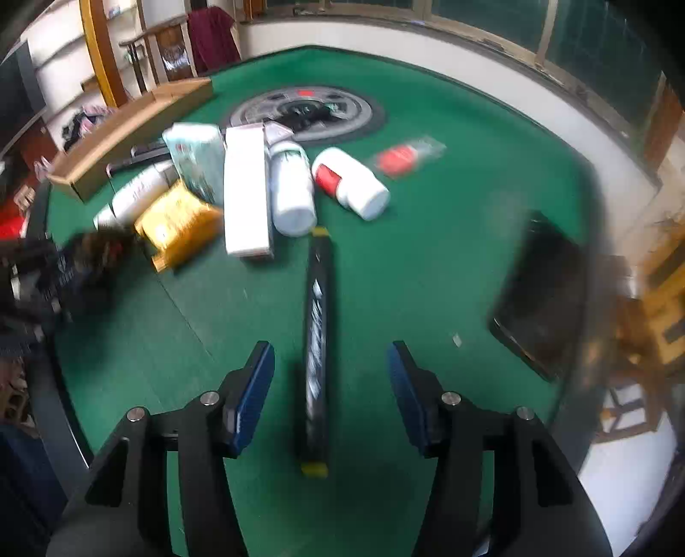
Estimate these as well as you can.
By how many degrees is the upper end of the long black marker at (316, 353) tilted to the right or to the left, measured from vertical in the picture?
1° right
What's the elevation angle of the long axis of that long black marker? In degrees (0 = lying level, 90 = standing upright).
3°
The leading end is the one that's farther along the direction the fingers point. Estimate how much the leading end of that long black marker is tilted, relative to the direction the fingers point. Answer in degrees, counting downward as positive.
-49
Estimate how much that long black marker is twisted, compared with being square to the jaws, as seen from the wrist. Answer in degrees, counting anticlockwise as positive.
-1
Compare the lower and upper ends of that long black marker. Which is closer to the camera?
lower
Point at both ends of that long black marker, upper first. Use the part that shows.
(320, 227) and (314, 477)
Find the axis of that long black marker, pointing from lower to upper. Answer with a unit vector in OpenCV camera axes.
(-0.01, -0.89, 0.46)
